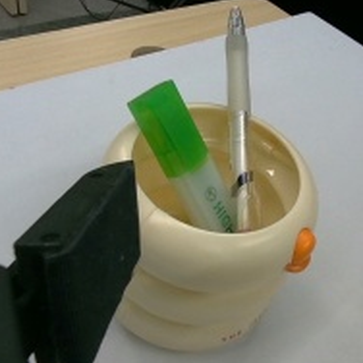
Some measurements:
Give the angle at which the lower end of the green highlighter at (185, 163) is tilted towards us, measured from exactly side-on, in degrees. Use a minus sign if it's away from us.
-18
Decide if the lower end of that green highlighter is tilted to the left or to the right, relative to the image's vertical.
right
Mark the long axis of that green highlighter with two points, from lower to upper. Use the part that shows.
(223, 235) and (147, 89)
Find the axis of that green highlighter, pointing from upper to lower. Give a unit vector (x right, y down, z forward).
x=0.45, y=0.83, z=0.33
